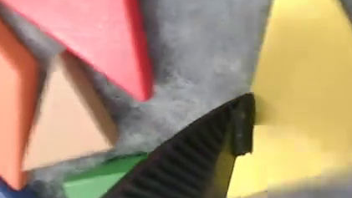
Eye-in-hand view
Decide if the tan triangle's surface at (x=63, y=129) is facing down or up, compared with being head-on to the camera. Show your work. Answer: Normal (right, down, forward): (-0.23, 0.51, -0.83)
Result: Down
